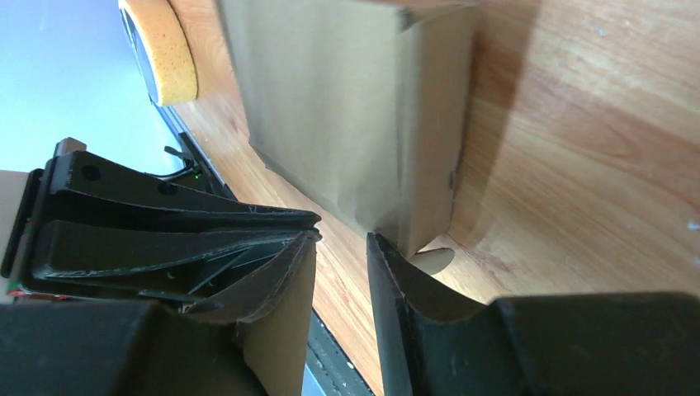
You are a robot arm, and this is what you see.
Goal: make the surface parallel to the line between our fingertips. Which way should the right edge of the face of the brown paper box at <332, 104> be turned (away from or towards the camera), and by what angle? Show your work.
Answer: Normal (right, down, forward): [-0.77, 0.40, -0.50]
Line between the fingertips: [1.00, -0.01, -0.01]
Result: turn it 50 degrees away from the camera
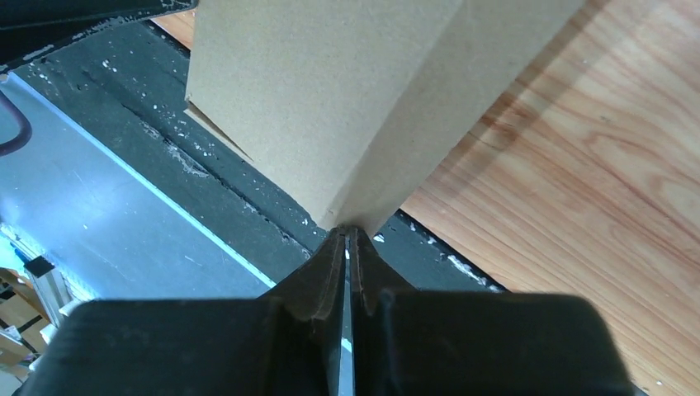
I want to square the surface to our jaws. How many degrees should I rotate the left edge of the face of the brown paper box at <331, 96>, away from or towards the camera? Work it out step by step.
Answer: Normal (right, down, forward): [-0.45, 0.46, -0.77]
Line between the fingertips: [1.00, -0.01, -0.01]
Result: turn it 27 degrees towards the camera
